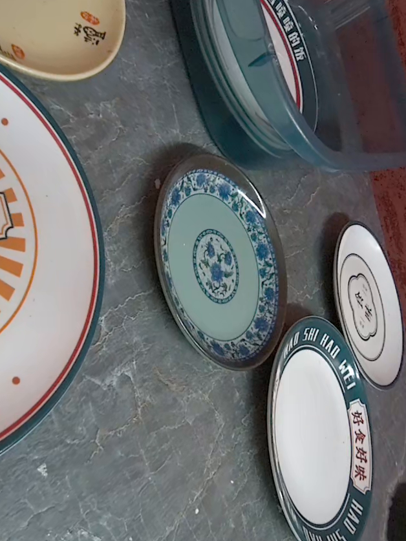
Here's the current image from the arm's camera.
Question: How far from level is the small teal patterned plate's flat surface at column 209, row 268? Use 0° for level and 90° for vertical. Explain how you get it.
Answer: Normal (right, down, forward): (0.75, -0.20, -0.63)
Up: (0.76, -0.20, -0.62)
Result: 0°.

